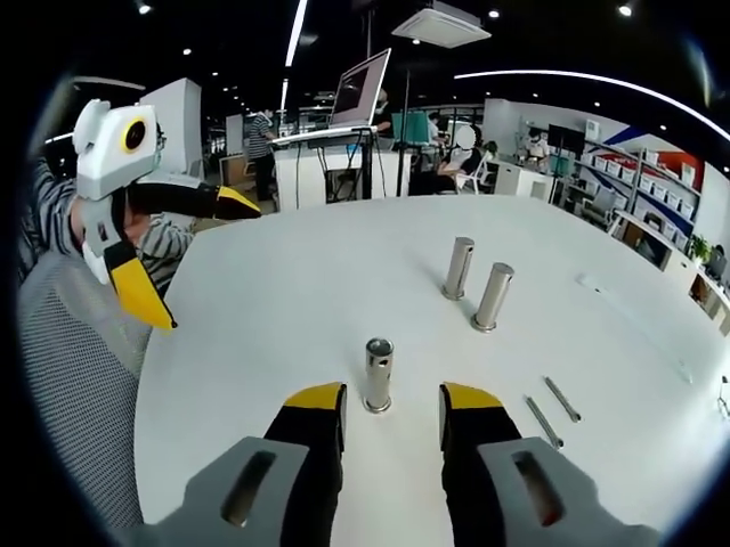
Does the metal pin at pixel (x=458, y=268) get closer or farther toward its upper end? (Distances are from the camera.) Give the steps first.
Ends: upper (x=465, y=237); lower (x=450, y=299)
Axis, lower to upper (right, down, forward): [0.01, -0.85, -0.53]
Result: closer
